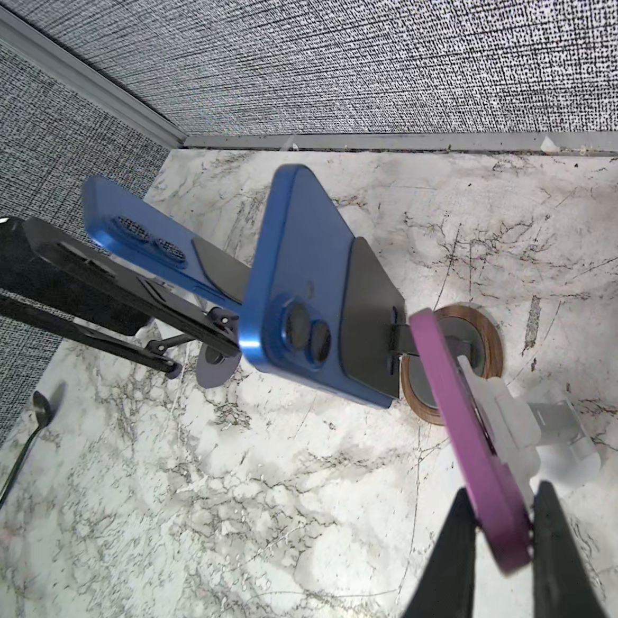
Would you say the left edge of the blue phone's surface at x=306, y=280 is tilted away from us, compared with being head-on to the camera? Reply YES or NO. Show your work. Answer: Normal (right, down, forward): [0.87, -0.06, -0.48]
Result: NO
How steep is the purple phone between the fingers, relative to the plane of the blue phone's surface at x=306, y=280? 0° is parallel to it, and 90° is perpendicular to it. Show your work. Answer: Ends: lower x=523, y=566; upper x=417, y=312
Axis, upper to lower (right, down, forward): [0.23, 0.82, -0.52]
Other normal: [0.87, -0.06, -0.48]
Result: 24 degrees.
